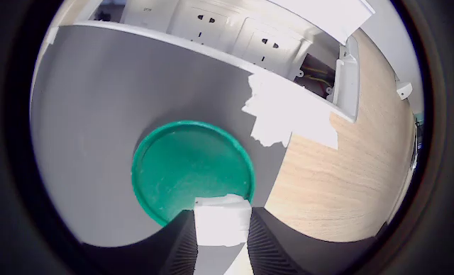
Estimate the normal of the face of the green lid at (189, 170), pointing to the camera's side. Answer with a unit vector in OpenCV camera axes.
(0.13, 0.02, -0.99)
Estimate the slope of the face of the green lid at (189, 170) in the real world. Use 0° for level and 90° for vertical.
1°
